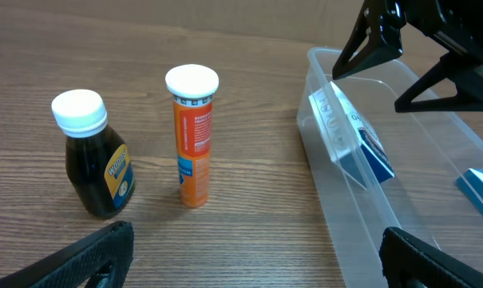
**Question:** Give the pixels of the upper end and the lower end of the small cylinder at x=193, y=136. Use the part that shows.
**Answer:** x=191, y=64 and x=195, y=207

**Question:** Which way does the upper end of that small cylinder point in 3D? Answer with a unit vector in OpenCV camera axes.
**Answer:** [0.11, -0.70, -0.70]

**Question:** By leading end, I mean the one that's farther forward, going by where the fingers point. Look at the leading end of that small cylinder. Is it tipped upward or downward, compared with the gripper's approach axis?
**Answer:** Down

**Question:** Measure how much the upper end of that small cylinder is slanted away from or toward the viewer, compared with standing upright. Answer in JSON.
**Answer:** {"direction": "none", "degrees": 0}

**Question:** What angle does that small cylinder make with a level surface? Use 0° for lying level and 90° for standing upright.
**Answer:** 90 degrees

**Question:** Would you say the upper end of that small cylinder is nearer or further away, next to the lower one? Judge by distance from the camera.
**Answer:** Nearer

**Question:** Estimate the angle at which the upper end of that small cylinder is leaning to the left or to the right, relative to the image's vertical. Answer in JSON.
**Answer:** {"direction": "left", "degrees": 2}

